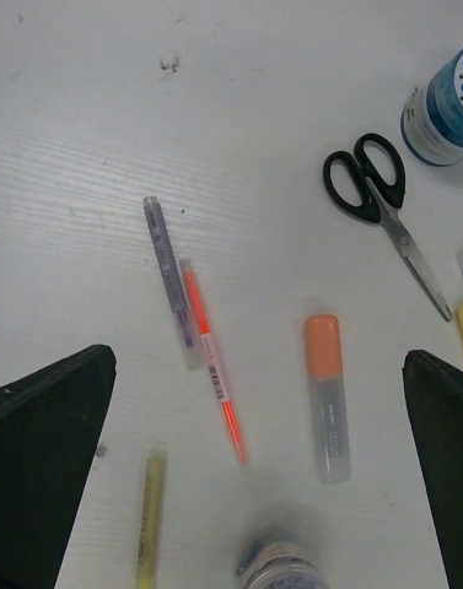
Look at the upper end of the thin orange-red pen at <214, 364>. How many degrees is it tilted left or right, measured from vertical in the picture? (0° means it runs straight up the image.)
17° left
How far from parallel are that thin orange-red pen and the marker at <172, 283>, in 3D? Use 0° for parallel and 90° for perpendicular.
4°
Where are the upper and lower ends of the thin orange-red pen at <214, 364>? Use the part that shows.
<183, 259> and <246, 472>
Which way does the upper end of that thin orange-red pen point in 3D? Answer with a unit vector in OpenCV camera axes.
(-0.28, -0.96, 0.07)
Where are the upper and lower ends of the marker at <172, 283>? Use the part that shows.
<149, 196> and <195, 366>
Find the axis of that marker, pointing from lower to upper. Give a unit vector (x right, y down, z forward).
(-0.26, -0.97, -0.01)
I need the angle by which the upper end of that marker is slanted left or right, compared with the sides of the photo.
15° left
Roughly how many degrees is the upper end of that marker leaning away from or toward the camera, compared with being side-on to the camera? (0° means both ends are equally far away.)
3° away
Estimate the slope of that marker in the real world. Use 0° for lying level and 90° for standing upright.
4°
